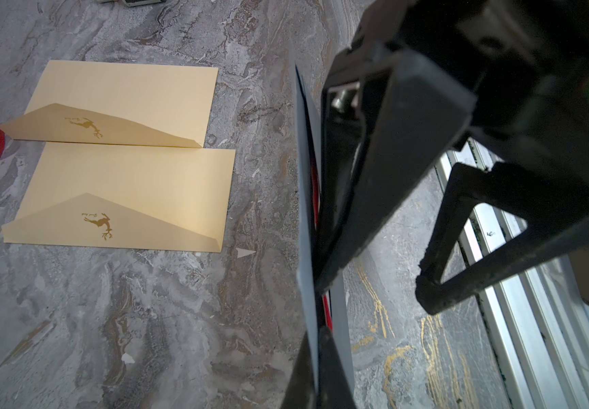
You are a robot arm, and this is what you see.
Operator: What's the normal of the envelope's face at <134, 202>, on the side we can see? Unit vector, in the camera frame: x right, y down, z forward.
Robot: (-0.10, -0.31, -0.95)
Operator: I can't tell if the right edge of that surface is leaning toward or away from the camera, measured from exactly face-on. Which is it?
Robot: Toward
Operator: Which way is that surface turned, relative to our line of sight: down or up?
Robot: Up
